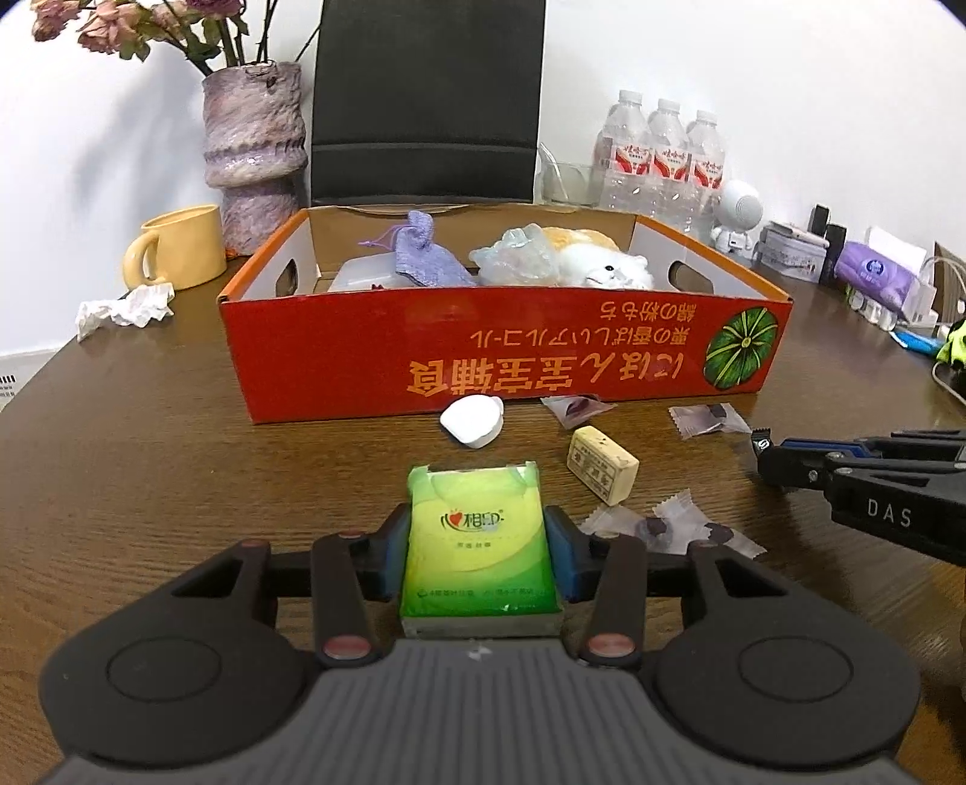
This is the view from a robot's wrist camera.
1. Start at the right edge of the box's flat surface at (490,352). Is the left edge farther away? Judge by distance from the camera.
no
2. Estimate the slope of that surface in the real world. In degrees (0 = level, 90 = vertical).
87°
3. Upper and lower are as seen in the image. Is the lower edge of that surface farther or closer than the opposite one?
farther
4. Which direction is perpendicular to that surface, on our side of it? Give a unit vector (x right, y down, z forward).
(0.18, 0.60, -0.78)
